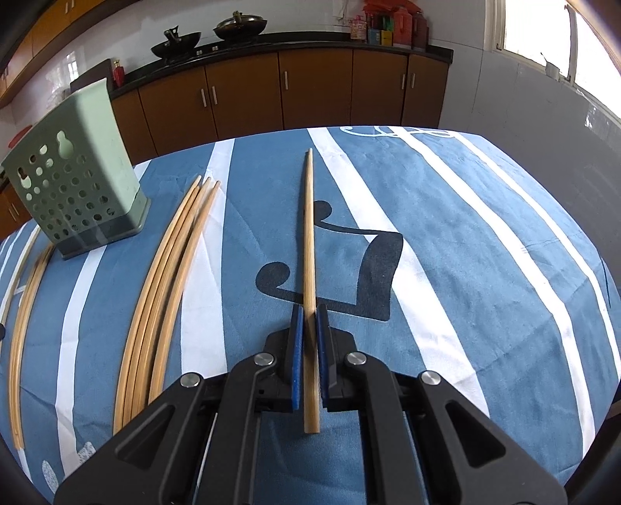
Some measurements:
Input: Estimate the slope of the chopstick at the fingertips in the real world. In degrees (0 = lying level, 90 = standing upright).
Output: 0 degrees
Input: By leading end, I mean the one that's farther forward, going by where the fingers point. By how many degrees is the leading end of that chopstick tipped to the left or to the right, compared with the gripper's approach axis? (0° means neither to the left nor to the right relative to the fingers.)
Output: Left by 1 degree
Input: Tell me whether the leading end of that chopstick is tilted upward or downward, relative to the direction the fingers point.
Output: Up
